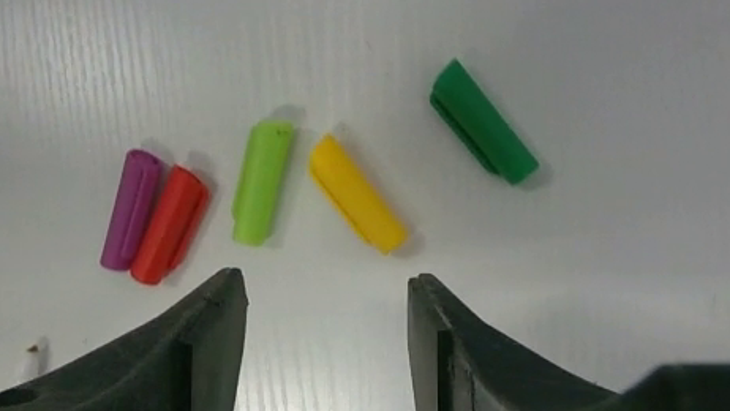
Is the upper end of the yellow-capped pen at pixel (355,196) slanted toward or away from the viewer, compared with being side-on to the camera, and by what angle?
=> away from the viewer by 3°
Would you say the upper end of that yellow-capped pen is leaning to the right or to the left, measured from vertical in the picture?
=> to the left
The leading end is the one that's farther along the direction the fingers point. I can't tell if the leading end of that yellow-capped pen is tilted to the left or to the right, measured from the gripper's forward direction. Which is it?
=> to the left
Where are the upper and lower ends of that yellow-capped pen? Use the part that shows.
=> (313,145) and (396,247)
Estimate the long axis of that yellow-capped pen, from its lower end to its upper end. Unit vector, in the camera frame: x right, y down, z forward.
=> x=-0.63, y=-0.78, z=0.03
